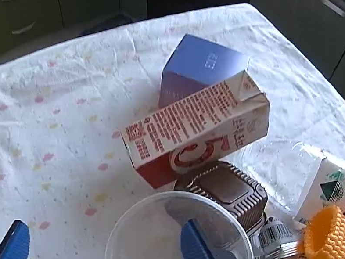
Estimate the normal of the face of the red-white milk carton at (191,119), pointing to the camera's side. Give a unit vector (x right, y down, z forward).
(-0.22, -0.47, -0.86)

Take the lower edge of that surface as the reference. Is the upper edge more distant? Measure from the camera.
Yes

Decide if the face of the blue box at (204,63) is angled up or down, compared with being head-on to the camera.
Up

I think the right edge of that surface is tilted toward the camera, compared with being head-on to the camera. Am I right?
No

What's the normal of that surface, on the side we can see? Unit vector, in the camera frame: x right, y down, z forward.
(0.14, -0.61, -0.78)

